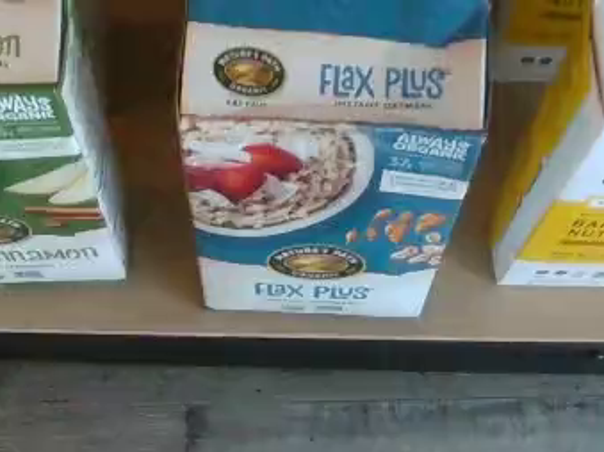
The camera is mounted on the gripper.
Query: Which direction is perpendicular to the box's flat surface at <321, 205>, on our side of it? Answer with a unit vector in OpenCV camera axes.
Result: x=-0.04, y=0.87, z=-0.49
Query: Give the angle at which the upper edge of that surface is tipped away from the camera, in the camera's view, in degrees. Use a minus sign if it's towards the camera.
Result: -60
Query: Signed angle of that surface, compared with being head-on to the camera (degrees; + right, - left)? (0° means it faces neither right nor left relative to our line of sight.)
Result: -3
